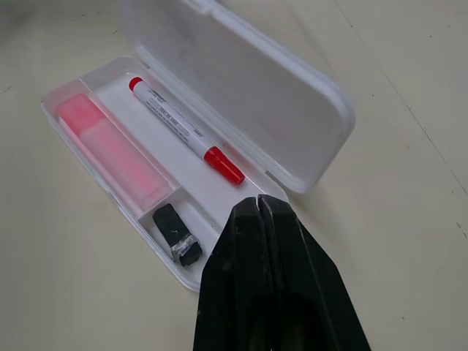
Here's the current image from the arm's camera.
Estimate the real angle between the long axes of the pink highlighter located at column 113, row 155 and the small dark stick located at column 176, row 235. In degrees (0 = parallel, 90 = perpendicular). 8 degrees.
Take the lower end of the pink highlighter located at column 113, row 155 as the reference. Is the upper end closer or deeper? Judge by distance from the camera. Deeper.
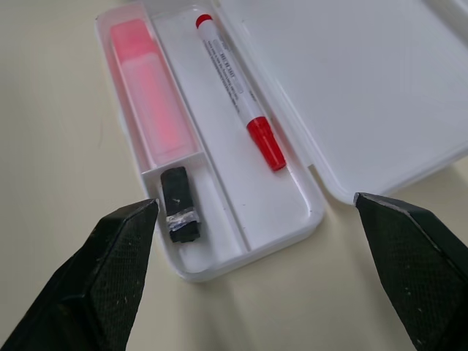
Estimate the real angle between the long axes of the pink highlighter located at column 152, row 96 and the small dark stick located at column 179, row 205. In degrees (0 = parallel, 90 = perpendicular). 12 degrees.
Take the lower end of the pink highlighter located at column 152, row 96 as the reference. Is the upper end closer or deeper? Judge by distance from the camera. Deeper.
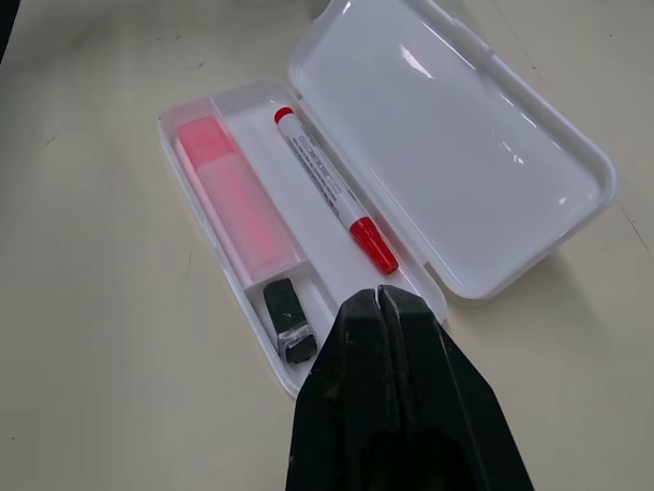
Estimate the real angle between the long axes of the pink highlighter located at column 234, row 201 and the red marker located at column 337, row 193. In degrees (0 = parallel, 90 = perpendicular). 5 degrees.
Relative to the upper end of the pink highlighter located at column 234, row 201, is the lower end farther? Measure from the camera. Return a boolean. False
